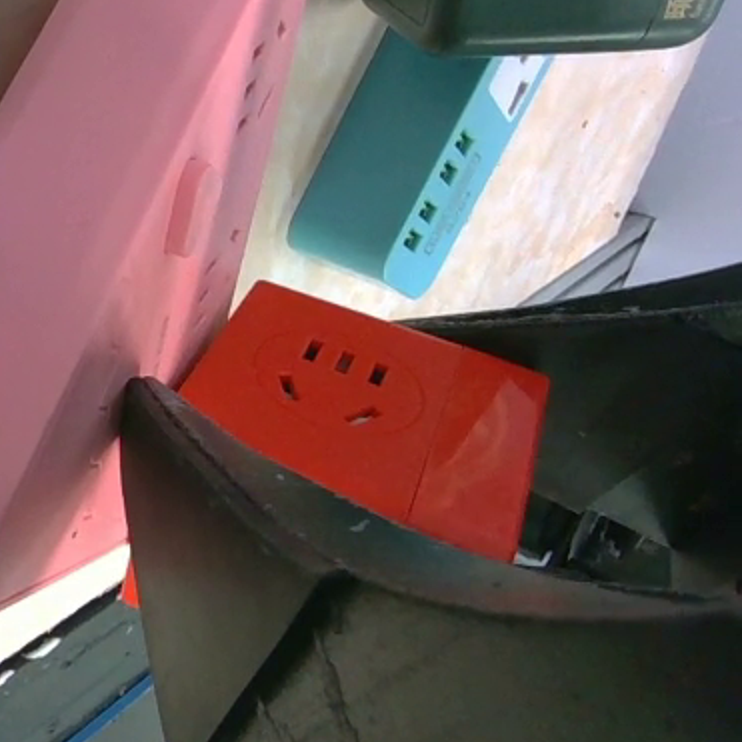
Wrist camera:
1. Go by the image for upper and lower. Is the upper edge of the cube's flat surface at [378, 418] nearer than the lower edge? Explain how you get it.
Normal (right, down, forward): x=0.26, y=-0.67, z=-0.69
Result: no
